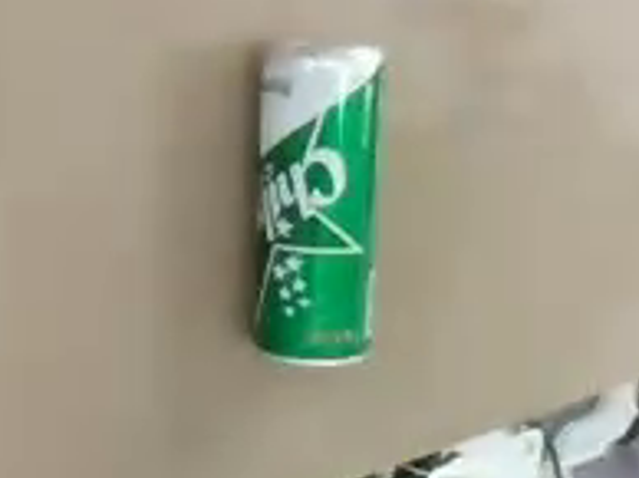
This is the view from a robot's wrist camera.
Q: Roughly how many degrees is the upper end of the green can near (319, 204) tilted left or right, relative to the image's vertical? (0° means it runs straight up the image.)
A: 4 degrees right
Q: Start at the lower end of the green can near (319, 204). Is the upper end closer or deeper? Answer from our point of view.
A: Closer
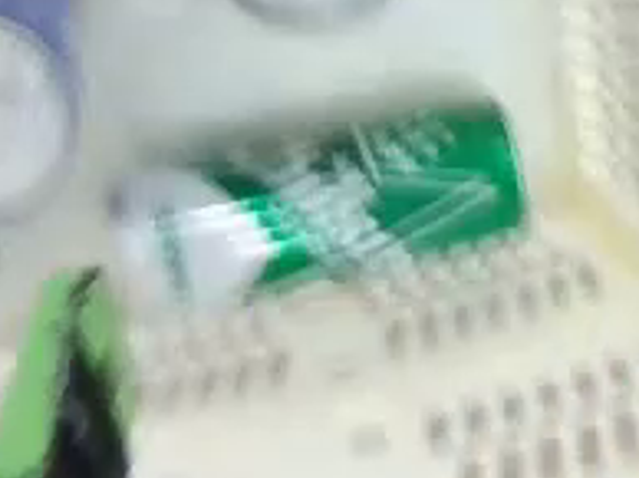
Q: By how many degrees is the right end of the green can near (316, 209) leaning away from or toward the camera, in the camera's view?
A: 7 degrees away from the camera
